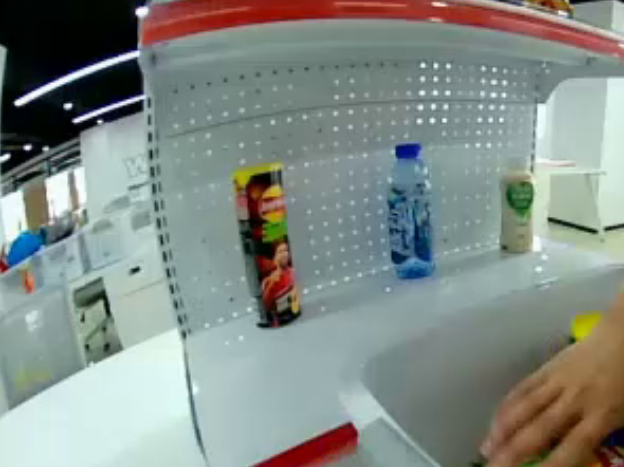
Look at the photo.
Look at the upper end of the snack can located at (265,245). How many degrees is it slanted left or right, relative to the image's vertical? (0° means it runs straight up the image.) Left by 11°.
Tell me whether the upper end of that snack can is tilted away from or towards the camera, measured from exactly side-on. Towards.
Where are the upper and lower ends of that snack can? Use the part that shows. (253,166) and (283,324)
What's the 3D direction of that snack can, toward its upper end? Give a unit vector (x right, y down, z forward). [-0.19, -0.96, -0.19]
